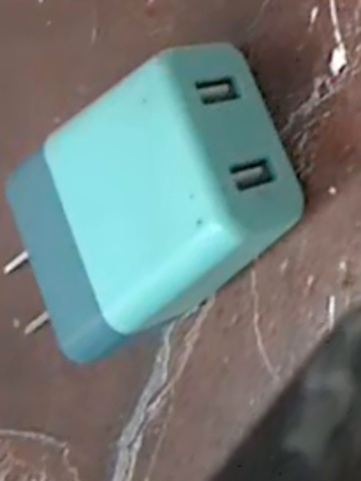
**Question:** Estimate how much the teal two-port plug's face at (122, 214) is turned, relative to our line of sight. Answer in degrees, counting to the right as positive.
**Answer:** -42

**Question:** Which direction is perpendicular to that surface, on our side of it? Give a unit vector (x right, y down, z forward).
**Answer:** [-0.64, 0.13, -0.76]

